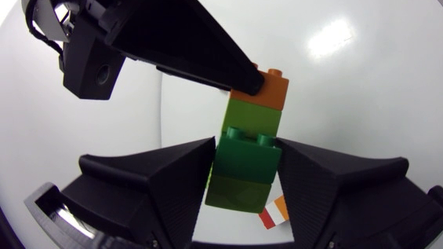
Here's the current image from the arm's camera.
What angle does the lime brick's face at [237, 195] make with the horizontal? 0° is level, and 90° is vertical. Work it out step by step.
Normal (right, down, forward): (-0.11, 0.13, -0.99)
Up: (-0.82, -0.05, -0.57)
Result: 50 degrees
